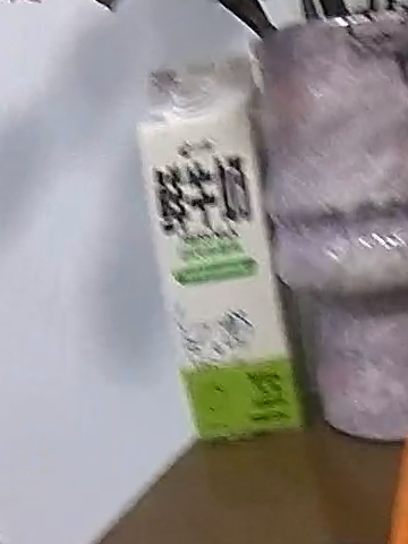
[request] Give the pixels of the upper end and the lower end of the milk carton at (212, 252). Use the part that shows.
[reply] (182, 67) and (254, 436)
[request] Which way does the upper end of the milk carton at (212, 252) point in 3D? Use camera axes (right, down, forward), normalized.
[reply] x=-0.21, y=-0.97, z=-0.15
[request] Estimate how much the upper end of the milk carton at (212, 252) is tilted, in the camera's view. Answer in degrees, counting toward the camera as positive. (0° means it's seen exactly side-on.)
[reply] 8
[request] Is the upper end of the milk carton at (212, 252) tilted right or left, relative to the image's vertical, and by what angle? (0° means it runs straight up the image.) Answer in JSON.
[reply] {"direction": "left", "degrees": 11}
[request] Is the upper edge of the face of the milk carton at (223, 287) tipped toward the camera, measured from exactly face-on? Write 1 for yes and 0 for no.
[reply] 1
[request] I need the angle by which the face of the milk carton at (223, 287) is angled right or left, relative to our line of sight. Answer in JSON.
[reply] {"direction": "left", "degrees": 13}
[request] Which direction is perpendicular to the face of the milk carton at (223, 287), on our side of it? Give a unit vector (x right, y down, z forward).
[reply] x=-0.25, y=0.21, z=-0.95
